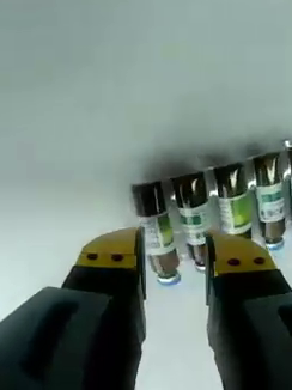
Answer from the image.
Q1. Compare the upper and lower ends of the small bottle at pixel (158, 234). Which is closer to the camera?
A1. The upper end

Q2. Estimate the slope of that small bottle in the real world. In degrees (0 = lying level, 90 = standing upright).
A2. 2 degrees

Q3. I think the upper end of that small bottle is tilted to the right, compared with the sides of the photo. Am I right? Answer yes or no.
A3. No

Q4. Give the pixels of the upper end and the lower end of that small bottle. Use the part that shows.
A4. (148, 184) and (170, 284)

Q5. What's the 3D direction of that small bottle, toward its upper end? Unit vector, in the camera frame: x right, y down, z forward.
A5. x=-0.17, y=-0.92, z=-0.36

